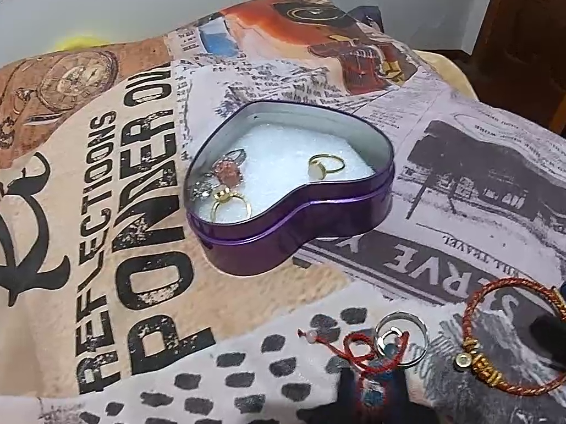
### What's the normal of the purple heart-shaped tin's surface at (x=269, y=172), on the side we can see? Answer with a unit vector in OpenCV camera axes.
x=-0.11, y=-0.73, z=-0.67

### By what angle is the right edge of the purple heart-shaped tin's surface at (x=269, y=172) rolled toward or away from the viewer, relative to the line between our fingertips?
5 degrees away

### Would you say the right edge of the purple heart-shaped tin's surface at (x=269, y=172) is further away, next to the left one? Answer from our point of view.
no

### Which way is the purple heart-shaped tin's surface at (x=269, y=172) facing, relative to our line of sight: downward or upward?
up

